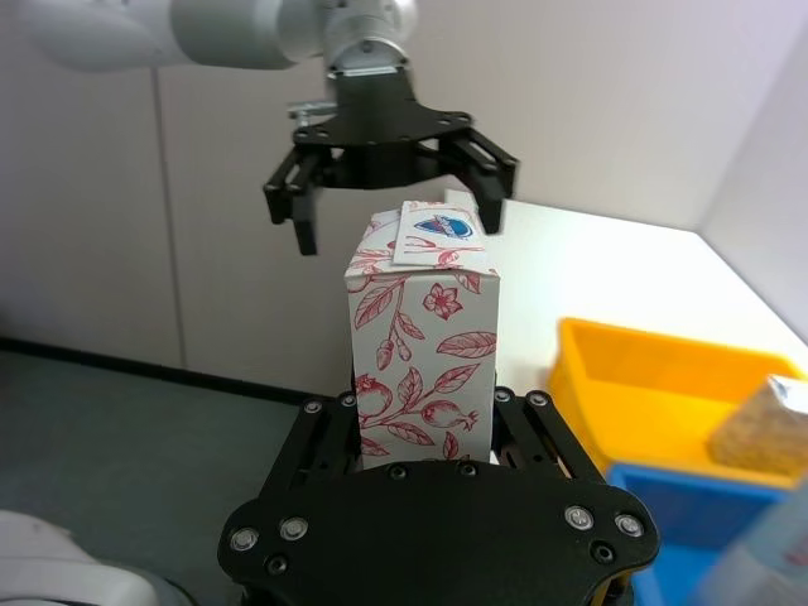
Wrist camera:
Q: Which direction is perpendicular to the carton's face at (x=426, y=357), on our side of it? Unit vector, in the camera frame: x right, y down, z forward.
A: (-0.02, 0.44, -0.90)
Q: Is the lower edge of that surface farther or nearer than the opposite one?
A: farther
